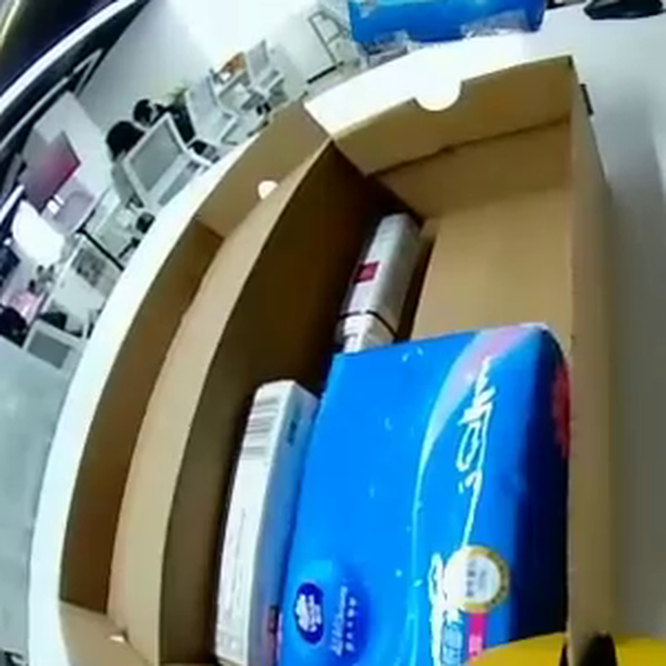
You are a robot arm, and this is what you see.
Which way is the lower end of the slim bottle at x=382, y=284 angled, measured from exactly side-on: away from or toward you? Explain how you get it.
Ends: lower x=360, y=356; upper x=408, y=215
Axis, upper to lower (right, down, forward): (-0.27, 0.82, -0.51)
Result: toward me
